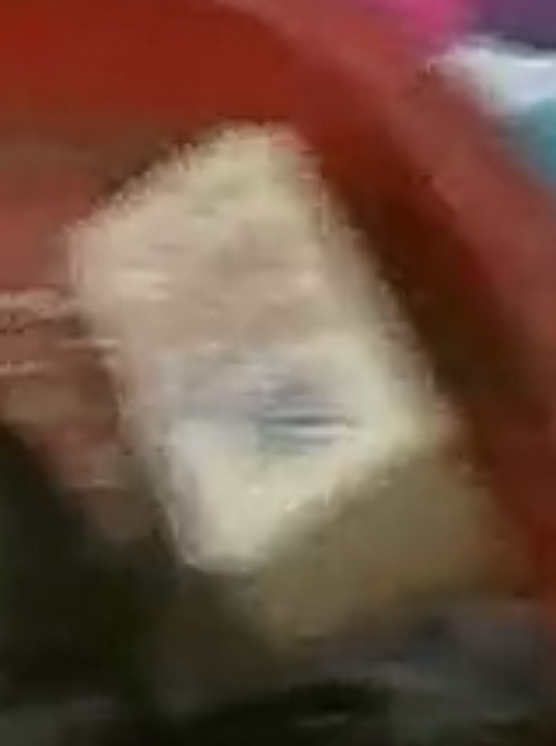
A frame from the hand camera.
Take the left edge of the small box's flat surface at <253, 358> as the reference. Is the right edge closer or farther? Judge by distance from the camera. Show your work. Normal (right, down, forward): x=-0.44, y=-0.57, z=-0.69
Result: closer
